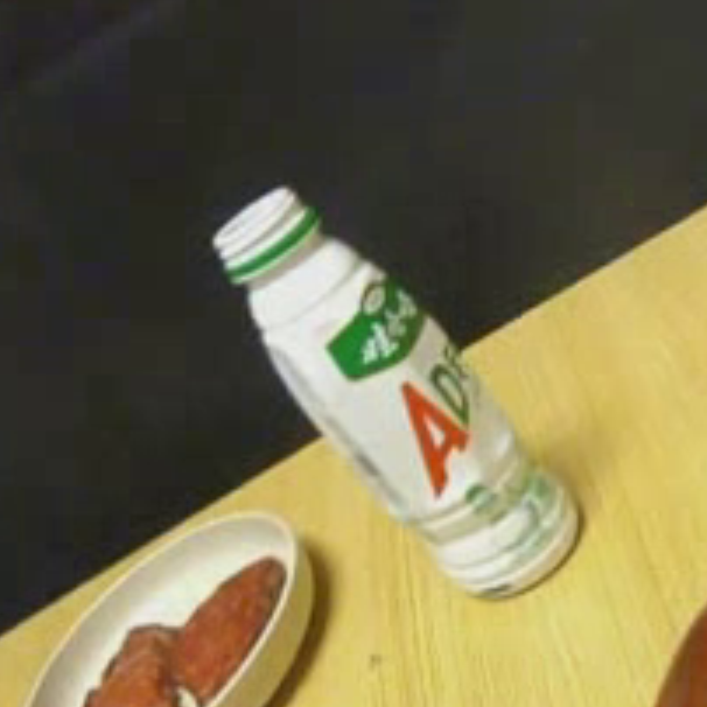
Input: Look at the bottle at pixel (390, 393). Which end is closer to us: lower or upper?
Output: the upper end
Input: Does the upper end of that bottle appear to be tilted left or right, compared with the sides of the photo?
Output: left
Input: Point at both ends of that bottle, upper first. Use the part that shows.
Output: (246, 206) and (542, 576)
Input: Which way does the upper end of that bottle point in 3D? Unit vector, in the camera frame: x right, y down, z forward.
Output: (-0.57, -0.80, -0.20)
